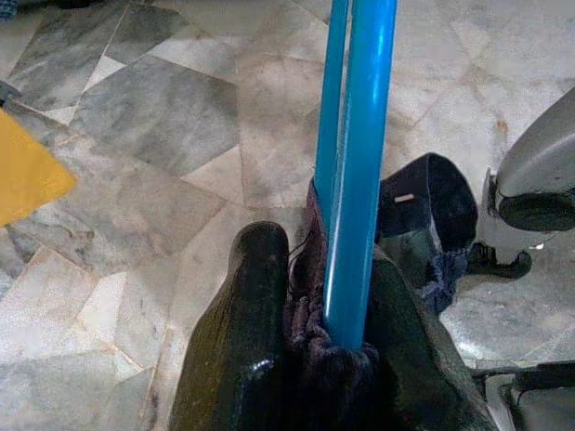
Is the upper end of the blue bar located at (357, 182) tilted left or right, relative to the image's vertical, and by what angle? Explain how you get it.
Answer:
Ends: upper (378, 0); lower (338, 347)
Result: right by 6 degrees
